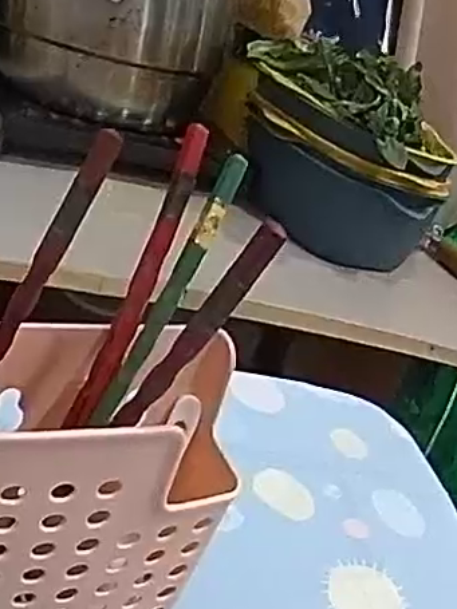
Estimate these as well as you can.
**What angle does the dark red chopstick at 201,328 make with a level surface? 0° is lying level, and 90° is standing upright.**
70°

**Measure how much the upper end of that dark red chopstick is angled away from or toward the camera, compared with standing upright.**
away from the camera by 3°

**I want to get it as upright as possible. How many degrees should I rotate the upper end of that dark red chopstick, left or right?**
turn it left by 20°

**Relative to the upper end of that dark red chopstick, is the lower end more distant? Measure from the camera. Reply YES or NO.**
YES

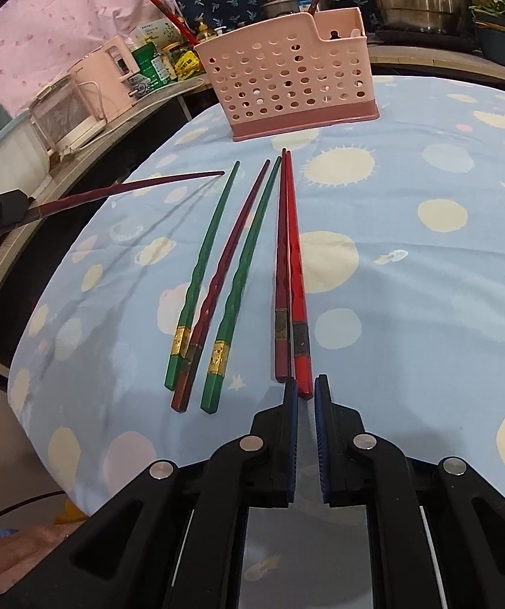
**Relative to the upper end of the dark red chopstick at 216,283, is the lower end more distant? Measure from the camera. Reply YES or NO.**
NO

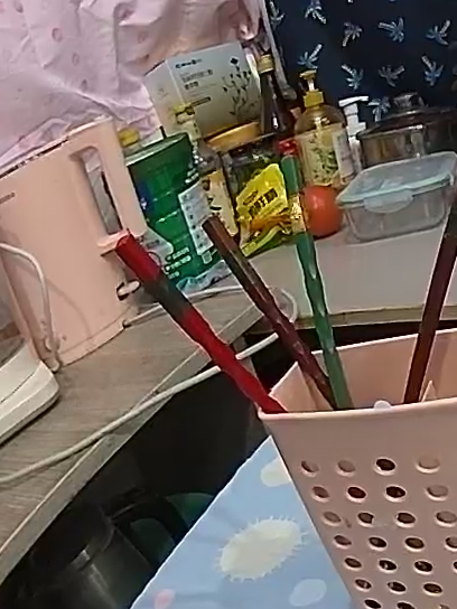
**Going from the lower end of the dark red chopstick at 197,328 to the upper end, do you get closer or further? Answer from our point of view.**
closer

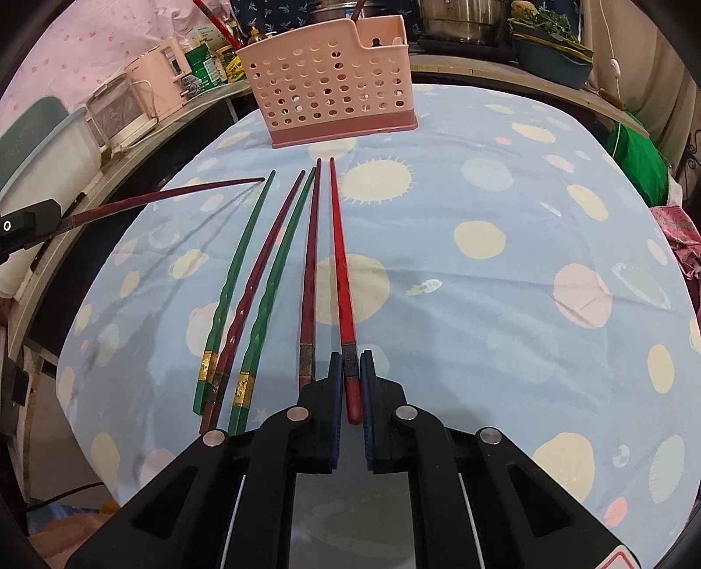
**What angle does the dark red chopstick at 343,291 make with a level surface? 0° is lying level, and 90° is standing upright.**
4°

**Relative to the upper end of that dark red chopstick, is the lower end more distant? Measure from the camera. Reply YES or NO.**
NO

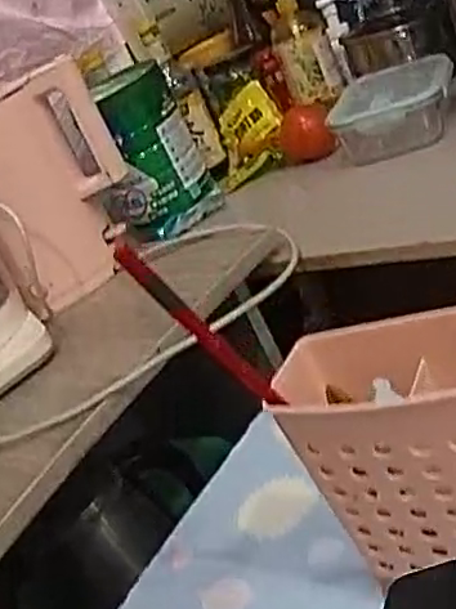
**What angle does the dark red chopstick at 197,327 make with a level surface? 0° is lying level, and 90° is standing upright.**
74°

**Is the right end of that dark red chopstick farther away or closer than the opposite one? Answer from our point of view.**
farther away

